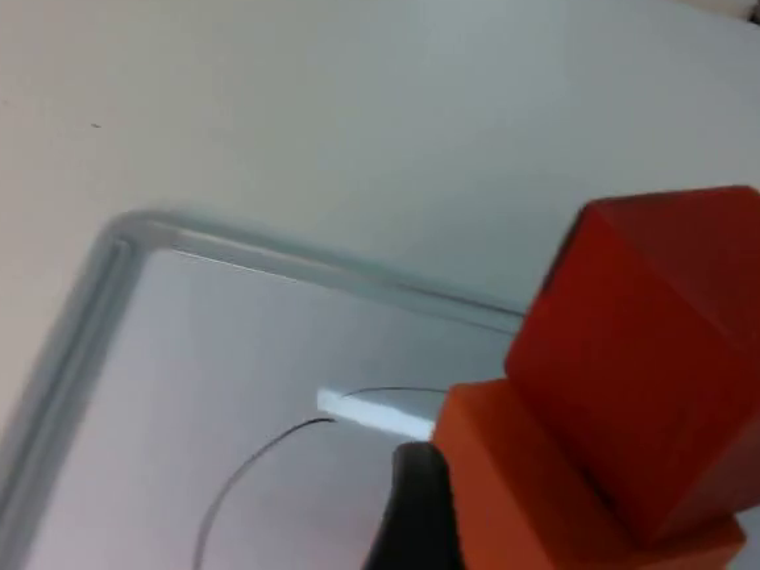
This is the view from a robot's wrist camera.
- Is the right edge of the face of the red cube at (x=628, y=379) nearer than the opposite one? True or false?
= True
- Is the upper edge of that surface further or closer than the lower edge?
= Closer
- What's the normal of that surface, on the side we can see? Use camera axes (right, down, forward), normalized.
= [-0.84, 0.10, -0.54]
